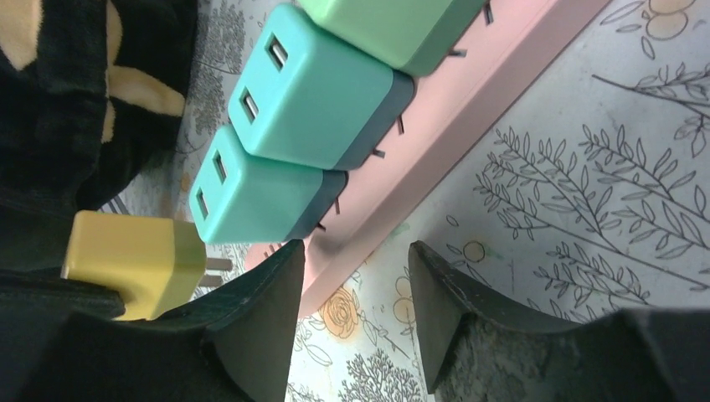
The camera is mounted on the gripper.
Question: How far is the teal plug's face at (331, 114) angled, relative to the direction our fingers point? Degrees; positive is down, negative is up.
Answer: 5

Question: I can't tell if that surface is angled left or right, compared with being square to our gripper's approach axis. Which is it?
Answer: Right

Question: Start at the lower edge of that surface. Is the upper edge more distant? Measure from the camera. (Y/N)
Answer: N

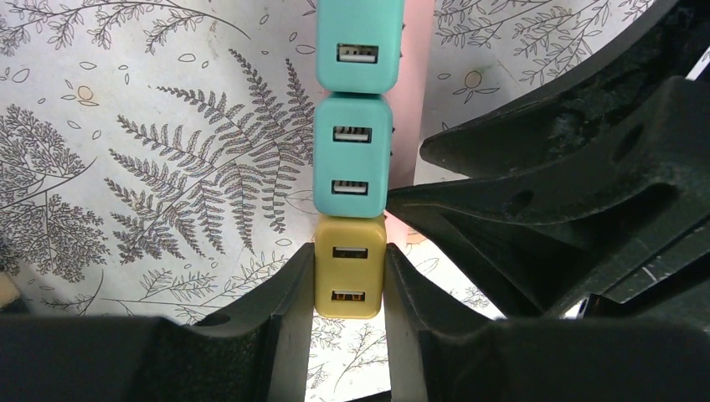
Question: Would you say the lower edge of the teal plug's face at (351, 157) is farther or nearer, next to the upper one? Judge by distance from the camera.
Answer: Farther

